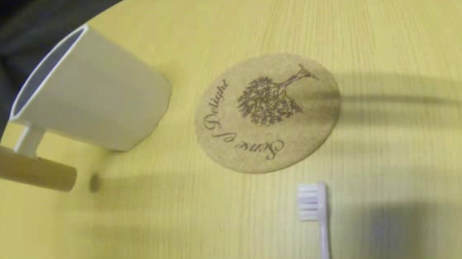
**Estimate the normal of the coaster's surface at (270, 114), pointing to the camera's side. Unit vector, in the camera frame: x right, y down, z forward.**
x=-0.39, y=-0.43, z=-0.82

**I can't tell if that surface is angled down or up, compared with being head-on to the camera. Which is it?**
up

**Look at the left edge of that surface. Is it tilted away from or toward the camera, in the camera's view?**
away

